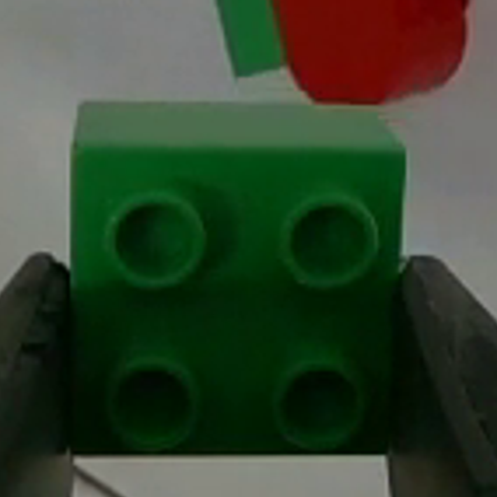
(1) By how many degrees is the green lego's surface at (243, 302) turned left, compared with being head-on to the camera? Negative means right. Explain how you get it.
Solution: Normal (right, down, forward): x=0.06, y=0.17, z=-0.98
Result: -4
